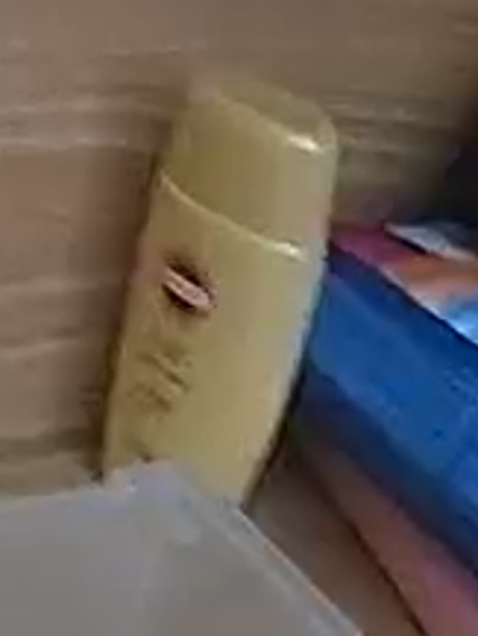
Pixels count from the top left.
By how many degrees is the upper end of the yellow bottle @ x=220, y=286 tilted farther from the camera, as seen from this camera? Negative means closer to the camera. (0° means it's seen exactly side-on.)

-22

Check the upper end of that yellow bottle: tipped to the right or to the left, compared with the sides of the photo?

right

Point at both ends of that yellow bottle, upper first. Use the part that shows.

x=256, y=84 and x=180, y=487

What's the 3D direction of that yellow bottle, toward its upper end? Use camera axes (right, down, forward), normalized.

x=0.19, y=-0.90, z=-0.39

